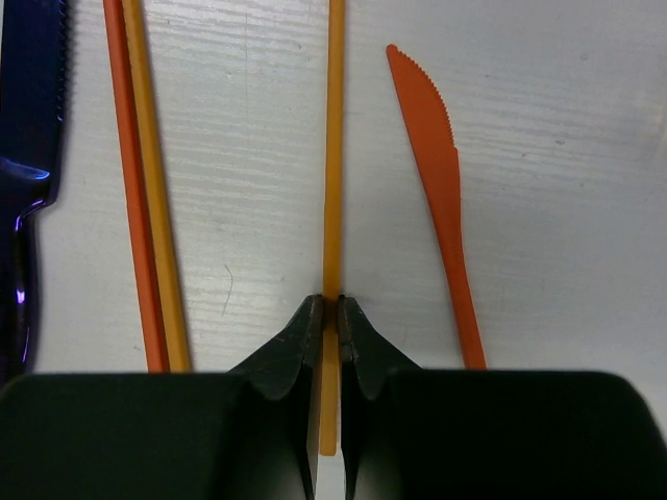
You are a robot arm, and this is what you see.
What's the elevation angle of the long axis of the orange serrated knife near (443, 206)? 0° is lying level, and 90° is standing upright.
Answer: 2 deg
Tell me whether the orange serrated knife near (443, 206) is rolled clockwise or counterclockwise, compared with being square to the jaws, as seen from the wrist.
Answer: CCW
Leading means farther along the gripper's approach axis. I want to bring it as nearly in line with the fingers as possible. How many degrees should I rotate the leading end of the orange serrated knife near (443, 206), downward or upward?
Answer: turn it down by 57 deg
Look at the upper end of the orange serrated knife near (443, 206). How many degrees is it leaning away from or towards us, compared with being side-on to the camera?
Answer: towards by 15 deg
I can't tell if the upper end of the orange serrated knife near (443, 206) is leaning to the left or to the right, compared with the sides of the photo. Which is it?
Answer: left
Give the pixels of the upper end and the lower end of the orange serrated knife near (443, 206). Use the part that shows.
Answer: (407, 39) and (477, 369)
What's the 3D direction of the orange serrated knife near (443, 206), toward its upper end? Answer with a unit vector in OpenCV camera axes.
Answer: (-0.27, -0.93, -0.26)
